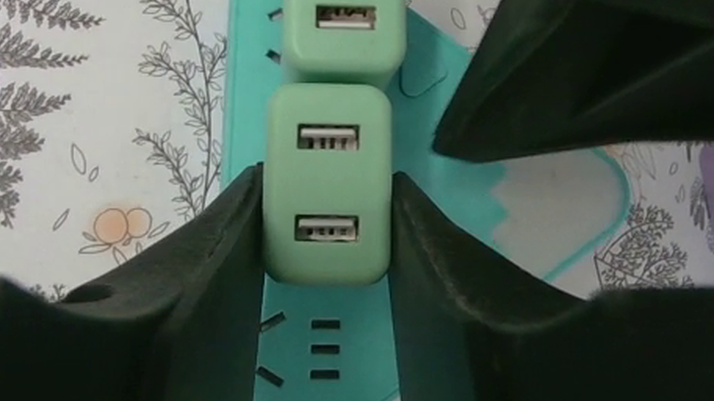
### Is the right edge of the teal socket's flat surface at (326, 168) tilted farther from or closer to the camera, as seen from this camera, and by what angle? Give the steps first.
Normal (right, down, forward): x=0.08, y=0.02, z=-1.00
Result: farther by 2 degrees

